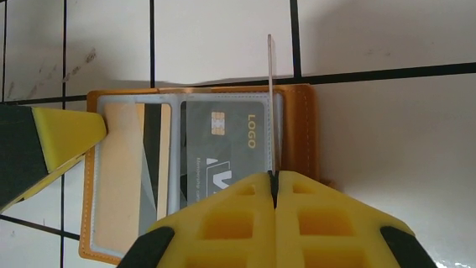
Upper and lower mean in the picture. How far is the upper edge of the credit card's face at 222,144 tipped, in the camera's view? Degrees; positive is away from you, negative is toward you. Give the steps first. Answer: Normal (right, down, forward): [-0.59, 0.10, -0.80]
Result: -9
